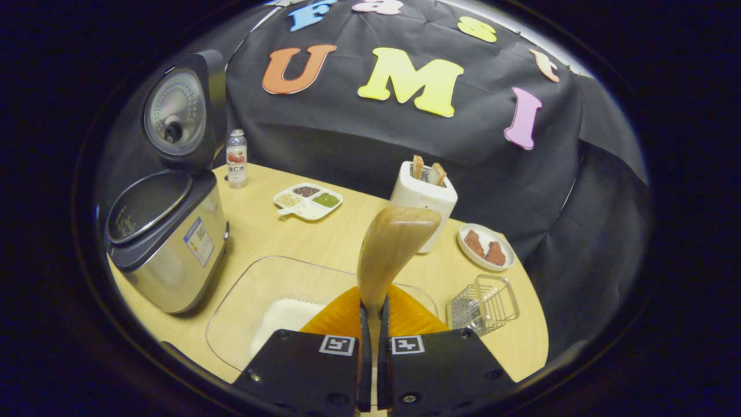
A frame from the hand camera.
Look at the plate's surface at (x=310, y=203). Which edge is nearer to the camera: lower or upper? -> lower
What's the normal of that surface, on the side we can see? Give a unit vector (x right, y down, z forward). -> [0.24, -0.83, -0.51]
